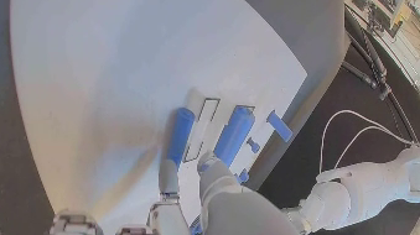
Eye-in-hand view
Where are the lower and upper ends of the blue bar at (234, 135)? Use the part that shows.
(220, 160) and (248, 109)
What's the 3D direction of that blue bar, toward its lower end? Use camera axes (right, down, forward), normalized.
(-0.45, 0.81, 0.38)
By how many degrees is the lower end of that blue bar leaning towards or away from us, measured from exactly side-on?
Away by 23°
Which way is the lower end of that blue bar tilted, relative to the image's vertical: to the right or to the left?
Left
